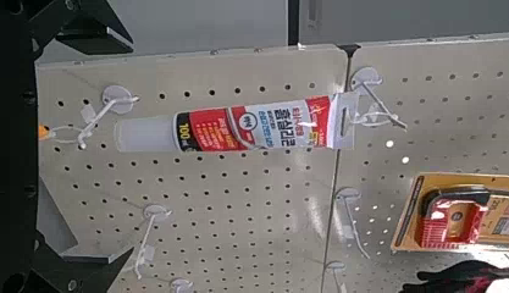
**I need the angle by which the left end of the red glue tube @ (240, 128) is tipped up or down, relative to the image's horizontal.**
down by 4 degrees

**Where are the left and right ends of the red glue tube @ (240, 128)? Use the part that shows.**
(115, 138) and (359, 119)

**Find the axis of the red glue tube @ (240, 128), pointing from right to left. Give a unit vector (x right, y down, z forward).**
x=-1.00, y=0.08, z=-0.02

